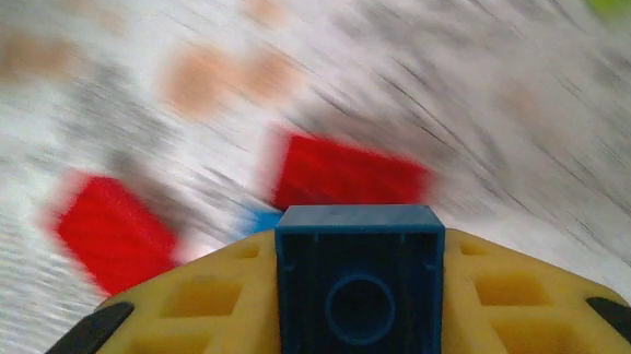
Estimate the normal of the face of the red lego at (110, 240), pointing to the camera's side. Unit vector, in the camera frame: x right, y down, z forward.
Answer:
[-0.34, -0.05, -0.94]
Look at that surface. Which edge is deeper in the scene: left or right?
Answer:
Left.
